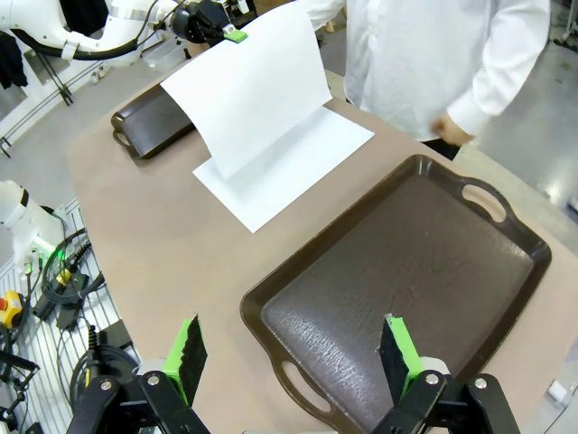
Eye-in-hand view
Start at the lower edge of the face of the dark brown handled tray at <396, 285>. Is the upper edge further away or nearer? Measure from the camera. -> Further away
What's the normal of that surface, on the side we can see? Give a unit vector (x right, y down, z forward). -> x=-0.19, y=-0.56, z=-0.81
